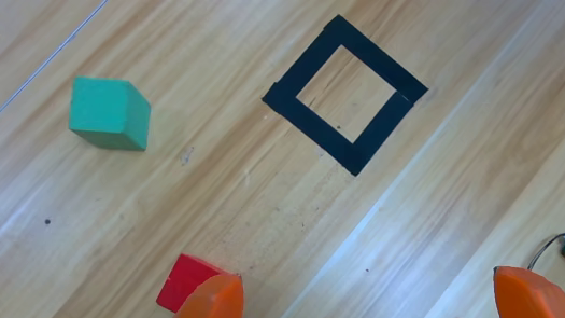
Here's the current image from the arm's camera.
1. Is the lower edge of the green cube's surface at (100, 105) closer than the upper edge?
Yes
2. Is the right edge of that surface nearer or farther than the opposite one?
Nearer
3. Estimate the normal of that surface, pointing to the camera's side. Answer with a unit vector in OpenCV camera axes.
(-0.08, -0.28, -0.96)
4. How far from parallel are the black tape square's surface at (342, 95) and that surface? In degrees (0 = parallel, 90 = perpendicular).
1 degree
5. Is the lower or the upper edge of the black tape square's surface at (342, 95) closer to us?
Lower
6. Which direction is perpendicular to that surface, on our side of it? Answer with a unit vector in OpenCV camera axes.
(-0.07, -0.30, -0.95)
